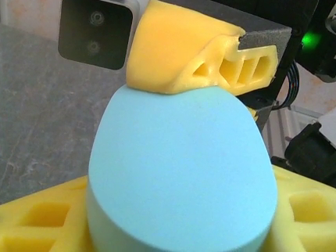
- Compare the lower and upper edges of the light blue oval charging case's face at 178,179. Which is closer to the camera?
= lower
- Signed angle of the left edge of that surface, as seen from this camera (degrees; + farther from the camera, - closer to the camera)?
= -12
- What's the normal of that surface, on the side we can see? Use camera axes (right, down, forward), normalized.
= (0.14, -0.73, -0.66)
